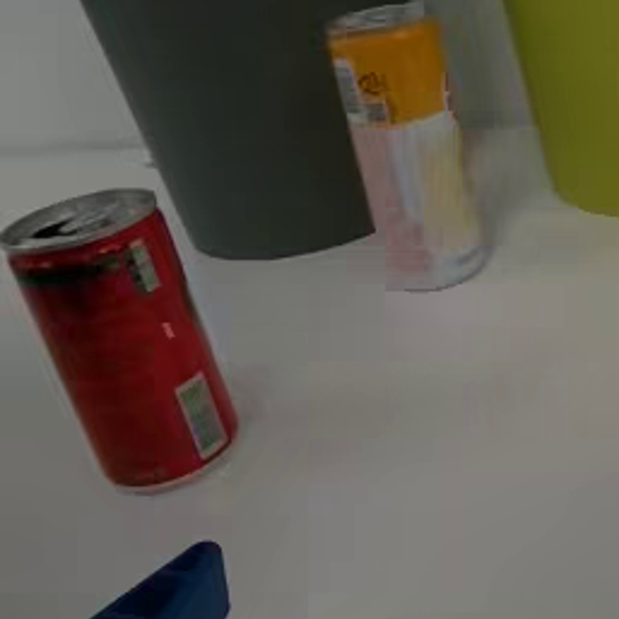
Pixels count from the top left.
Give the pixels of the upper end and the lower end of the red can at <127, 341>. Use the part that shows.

<71, 199> and <182, 480>

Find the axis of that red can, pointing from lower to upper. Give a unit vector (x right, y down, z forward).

[-0.25, -0.88, -0.41]

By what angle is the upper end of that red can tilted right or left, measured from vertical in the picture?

22° left

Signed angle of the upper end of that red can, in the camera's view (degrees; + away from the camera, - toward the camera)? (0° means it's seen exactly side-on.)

-23

